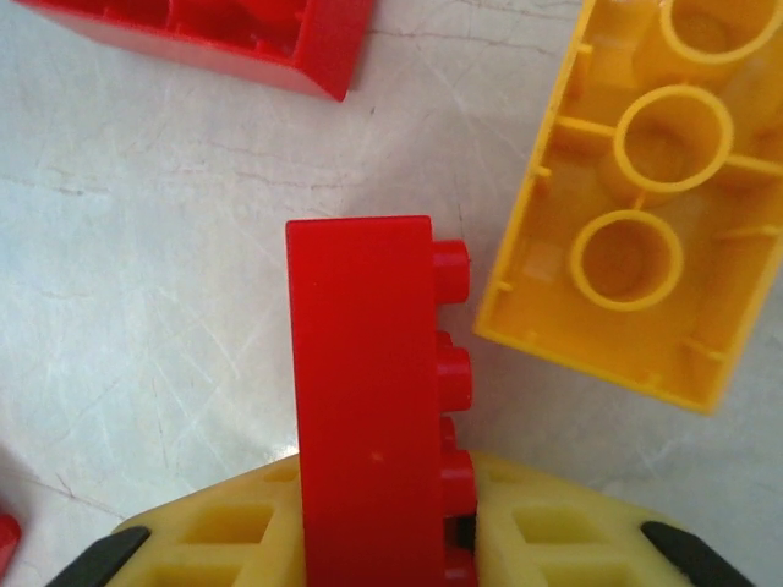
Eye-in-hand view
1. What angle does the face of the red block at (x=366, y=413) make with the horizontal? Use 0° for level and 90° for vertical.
18 degrees
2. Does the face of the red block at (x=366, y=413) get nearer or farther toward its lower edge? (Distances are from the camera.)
farther
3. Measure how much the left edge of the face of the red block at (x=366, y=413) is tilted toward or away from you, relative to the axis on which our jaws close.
toward by 1 degree
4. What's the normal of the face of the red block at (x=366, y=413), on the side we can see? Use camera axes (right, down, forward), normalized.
(0.01, 0.08, -1.00)
